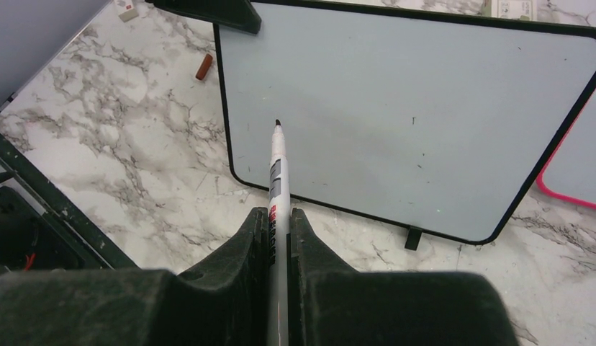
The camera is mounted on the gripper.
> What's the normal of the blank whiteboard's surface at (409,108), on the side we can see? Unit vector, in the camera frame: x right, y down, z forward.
x=-0.37, y=0.56, z=-0.74
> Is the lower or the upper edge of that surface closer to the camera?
the upper edge
